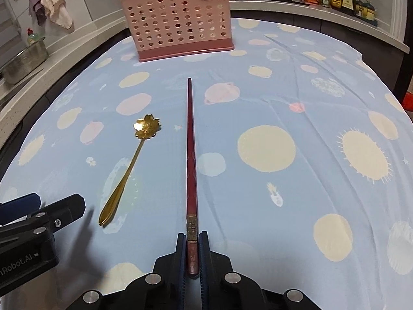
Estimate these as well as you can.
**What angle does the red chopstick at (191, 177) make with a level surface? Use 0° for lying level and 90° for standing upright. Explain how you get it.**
Ends: upper (189, 78); lower (192, 277)
Axis, lower to upper (right, down, forward): (-0.06, -0.73, 0.68)
Up: (-0.11, -0.65, -0.75)
Result: 1°.

